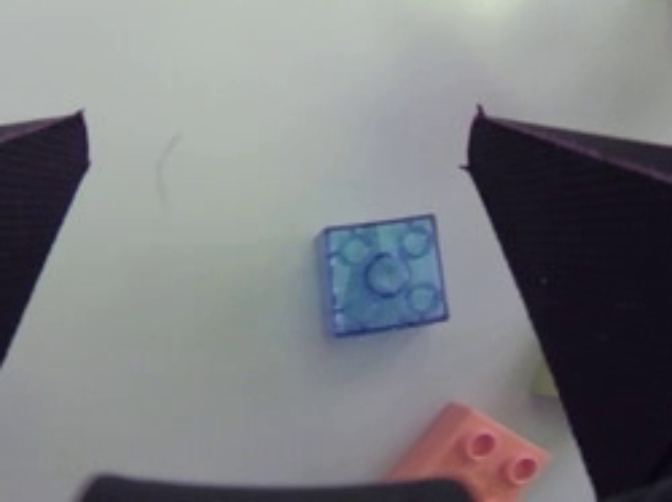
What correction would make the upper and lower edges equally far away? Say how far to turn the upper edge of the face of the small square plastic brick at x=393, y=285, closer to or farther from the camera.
turn it closer to the camera by 4°
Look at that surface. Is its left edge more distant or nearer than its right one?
nearer
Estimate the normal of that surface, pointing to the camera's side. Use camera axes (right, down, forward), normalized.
(0.15, -0.12, -0.98)
